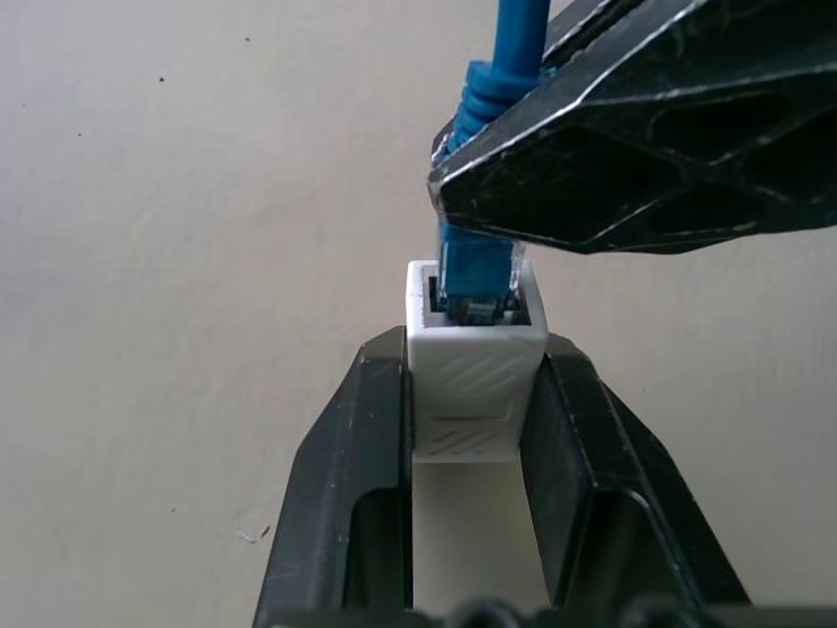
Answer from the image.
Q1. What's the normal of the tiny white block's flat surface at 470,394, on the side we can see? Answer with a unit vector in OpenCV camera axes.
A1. x=0.01, y=0.59, z=-0.81

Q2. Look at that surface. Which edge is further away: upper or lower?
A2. lower

